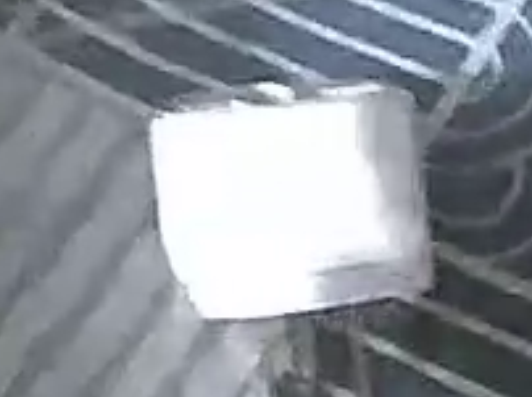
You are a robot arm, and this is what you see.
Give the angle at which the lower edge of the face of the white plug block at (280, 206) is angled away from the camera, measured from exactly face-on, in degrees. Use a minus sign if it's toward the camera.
2
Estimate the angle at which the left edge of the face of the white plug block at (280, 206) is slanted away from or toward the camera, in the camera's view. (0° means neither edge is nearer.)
Toward by 1°
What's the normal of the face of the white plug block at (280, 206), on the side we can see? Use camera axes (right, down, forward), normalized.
[0.01, 0.04, -1.00]
